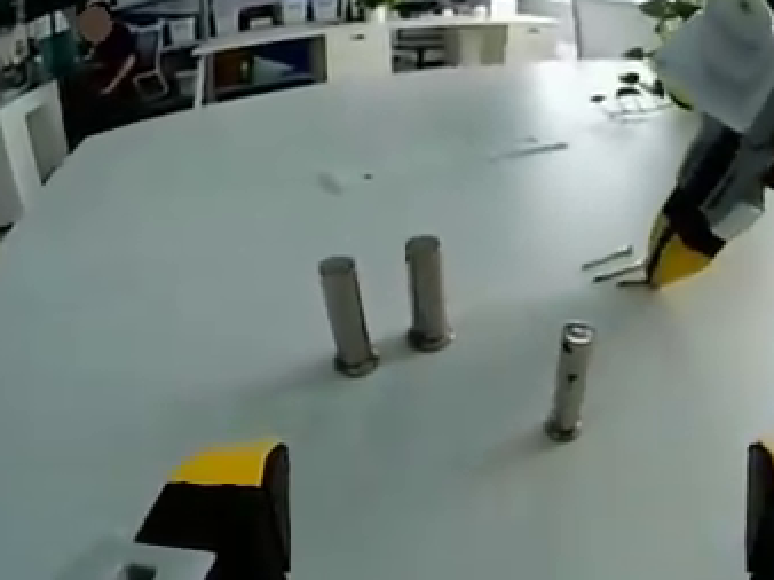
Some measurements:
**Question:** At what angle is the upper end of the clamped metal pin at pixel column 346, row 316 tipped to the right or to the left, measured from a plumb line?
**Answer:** Left by 1 degree.

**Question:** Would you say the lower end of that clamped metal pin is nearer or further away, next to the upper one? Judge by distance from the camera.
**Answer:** Further away.

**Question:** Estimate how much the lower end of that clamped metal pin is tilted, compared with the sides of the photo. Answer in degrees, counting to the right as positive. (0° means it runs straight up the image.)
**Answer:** 12

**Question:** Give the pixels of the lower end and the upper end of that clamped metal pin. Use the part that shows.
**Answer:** column 361, row 376 and column 334, row 256

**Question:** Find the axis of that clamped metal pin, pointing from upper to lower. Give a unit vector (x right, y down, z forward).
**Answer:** (0.12, 0.82, 0.55)

